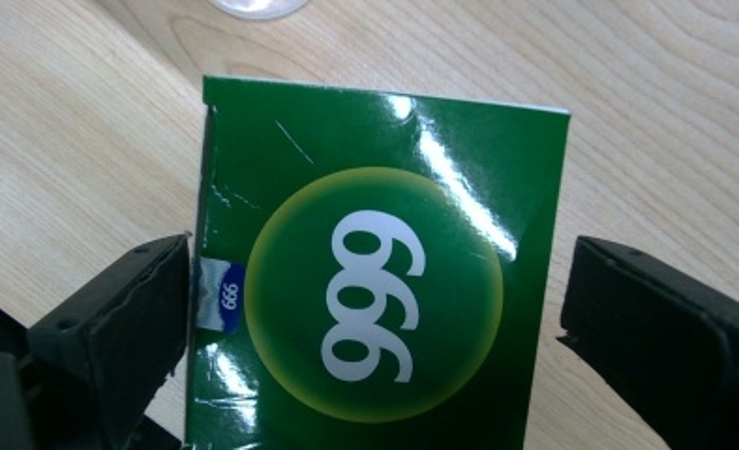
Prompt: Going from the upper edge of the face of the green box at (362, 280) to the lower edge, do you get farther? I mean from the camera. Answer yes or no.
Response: Yes.

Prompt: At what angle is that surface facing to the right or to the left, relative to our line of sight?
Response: 3° right.

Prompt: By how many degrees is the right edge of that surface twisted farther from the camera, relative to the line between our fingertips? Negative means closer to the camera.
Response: -1

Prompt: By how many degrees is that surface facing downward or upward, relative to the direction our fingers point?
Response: 13° up.

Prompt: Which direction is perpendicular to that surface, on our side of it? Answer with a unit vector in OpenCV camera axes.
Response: [0.06, 0.08, -0.99]

